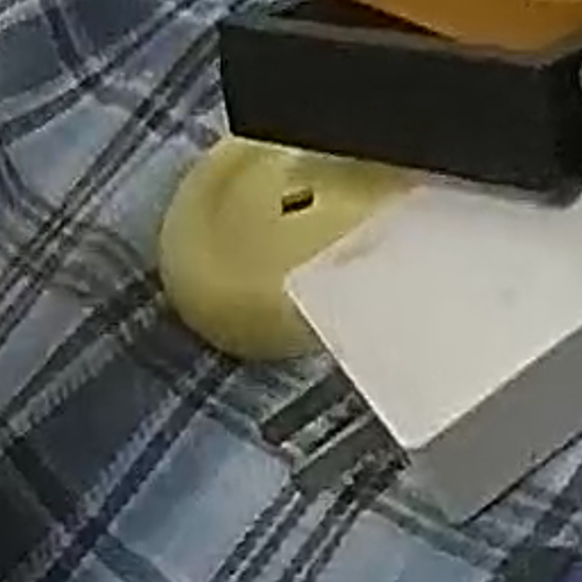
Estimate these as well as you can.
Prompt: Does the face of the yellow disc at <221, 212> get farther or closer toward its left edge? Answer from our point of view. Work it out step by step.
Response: Normal (right, down, forward): (-0.30, -0.70, -0.65)
Result: farther

